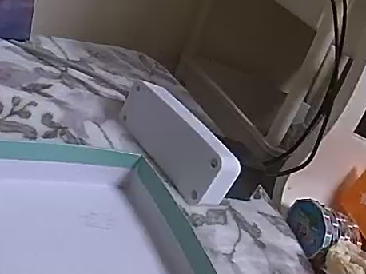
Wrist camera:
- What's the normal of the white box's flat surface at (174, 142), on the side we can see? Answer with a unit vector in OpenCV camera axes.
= [-0.62, -0.12, -0.77]
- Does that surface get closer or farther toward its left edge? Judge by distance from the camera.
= farther
